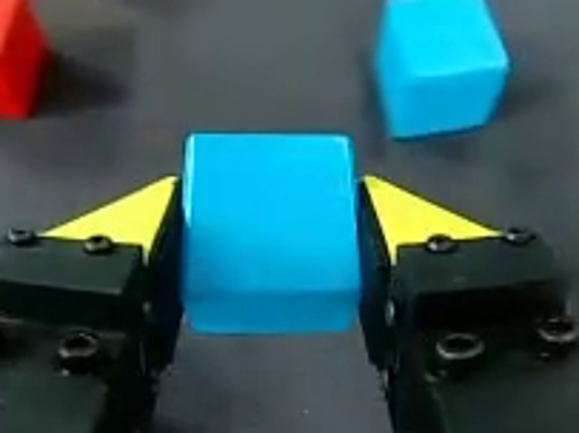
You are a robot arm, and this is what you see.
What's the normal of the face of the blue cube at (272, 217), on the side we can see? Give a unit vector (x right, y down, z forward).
x=0.02, y=-0.38, z=-0.92

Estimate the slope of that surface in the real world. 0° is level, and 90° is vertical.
2°

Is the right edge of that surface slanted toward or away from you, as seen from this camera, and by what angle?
0°

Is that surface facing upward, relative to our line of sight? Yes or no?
yes

